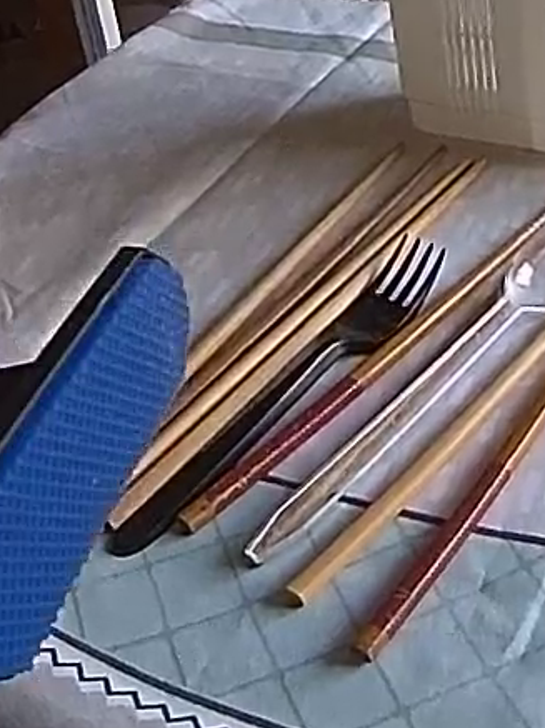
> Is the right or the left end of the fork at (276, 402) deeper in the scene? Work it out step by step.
Ends: right (442, 249); left (110, 551)
Axis, left to right (right, down, forward): (0.68, -0.61, 0.41)
Result: Right.
